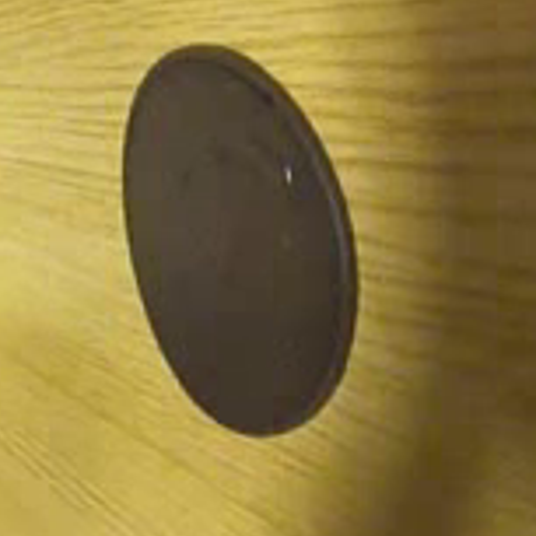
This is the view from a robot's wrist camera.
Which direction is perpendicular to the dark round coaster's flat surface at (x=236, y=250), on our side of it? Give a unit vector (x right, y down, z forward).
[-0.83, 0.21, -0.52]
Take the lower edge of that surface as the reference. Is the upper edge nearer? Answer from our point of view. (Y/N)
Y
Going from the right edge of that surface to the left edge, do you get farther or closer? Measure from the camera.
Farther
